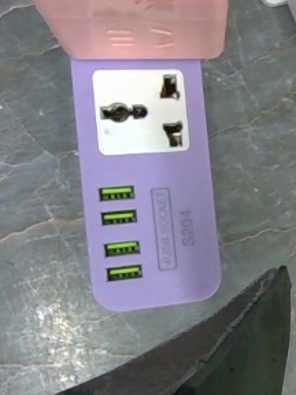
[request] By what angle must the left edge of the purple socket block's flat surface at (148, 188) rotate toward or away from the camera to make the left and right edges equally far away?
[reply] turn it 2 degrees toward the camera
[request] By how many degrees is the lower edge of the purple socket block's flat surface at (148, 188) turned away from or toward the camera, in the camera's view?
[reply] 5 degrees toward
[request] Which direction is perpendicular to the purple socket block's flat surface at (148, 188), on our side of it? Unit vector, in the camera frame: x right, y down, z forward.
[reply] x=-0.04, y=-0.08, z=-1.00
